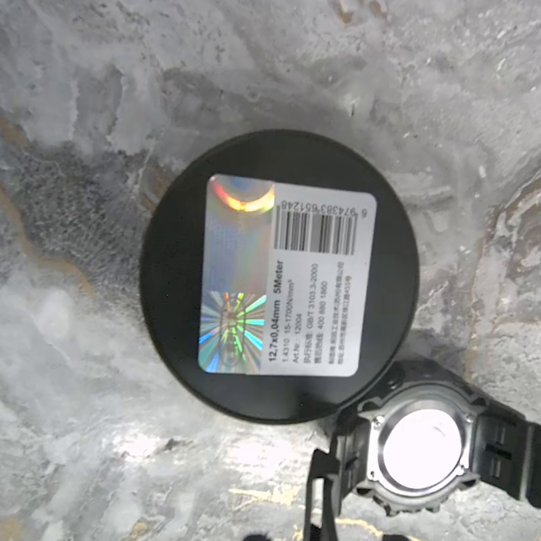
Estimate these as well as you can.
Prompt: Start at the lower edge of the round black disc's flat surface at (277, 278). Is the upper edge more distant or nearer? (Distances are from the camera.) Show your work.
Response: Normal (right, down, forward): x=0.07, y=0.14, z=-0.99
Result: Nearer.

